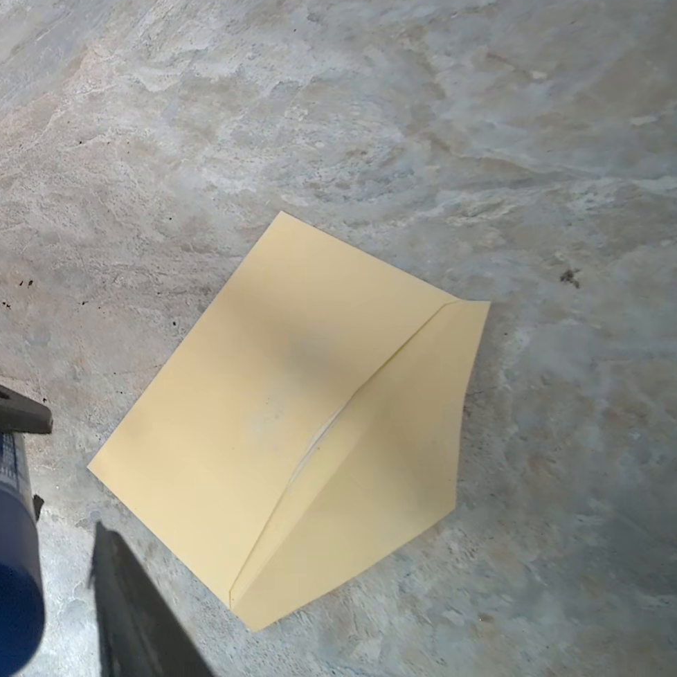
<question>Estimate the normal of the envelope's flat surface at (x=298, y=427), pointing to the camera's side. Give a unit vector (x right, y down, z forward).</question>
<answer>(0.20, -0.27, -0.94)</answer>
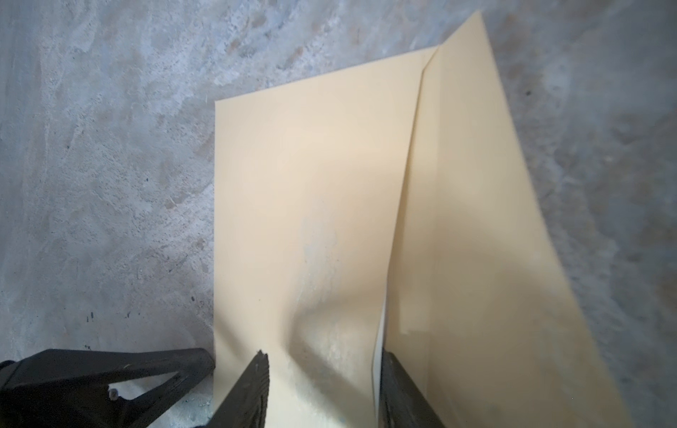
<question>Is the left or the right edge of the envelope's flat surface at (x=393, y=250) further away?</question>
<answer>the left edge</answer>
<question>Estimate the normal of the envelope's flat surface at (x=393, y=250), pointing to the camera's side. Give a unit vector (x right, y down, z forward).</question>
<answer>(-0.35, -0.05, -0.93)</answer>
